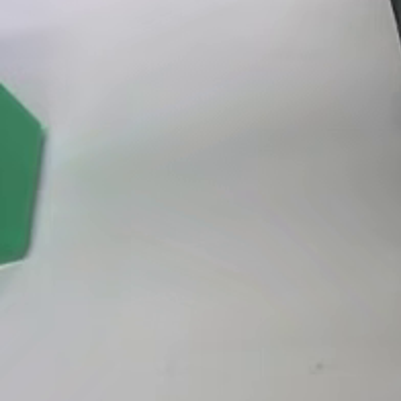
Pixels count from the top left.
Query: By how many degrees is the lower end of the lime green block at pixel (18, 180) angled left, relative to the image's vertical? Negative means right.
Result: 2
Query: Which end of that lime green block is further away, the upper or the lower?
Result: upper
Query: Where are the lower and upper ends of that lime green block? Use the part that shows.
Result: (15, 266) and (22, 91)
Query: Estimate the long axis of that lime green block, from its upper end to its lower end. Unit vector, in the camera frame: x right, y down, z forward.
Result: (-0.03, 0.83, -0.55)
